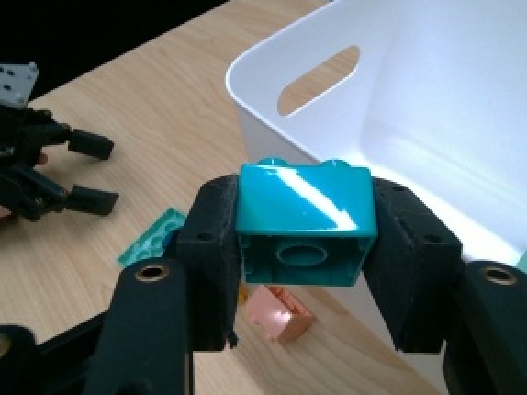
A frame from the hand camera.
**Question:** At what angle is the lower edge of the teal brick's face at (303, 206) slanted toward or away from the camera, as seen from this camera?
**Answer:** Toward the camera by 29°

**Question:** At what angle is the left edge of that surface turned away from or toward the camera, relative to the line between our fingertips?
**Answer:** Away from the camera by 5°

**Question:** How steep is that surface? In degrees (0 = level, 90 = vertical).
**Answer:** 11°

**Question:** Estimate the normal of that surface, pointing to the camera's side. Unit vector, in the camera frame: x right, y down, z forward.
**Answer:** x=-0.09, y=-0.50, z=-0.86

